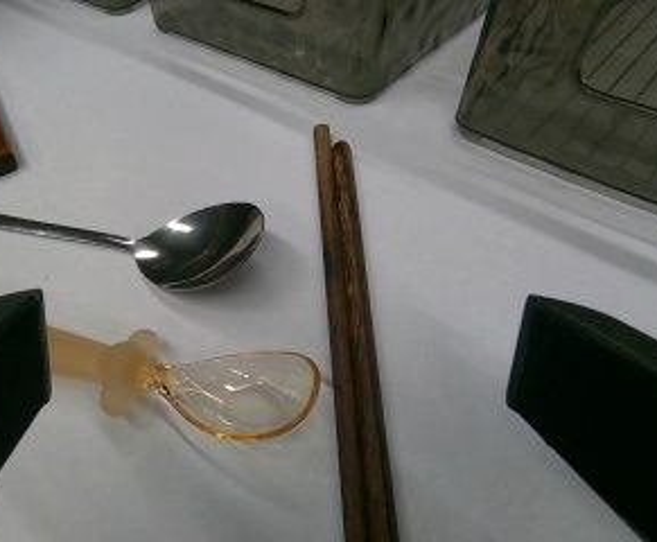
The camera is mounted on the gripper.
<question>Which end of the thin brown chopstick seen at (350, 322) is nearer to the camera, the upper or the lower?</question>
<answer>The lower end.</answer>
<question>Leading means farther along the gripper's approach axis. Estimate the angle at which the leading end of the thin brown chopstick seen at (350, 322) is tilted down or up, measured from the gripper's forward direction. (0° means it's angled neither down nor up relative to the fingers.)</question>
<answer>34 degrees up.</answer>
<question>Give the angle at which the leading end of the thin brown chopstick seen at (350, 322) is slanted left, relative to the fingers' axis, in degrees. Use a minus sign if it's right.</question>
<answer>-4</answer>
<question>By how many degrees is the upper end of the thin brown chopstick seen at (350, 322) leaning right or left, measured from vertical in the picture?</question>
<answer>6 degrees left.</answer>
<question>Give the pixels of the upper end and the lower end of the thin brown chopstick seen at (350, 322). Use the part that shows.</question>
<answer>(328, 123) and (373, 541)</answer>
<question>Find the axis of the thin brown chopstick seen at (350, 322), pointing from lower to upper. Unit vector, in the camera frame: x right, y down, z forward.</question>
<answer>x=-0.06, y=-0.78, z=0.62</answer>
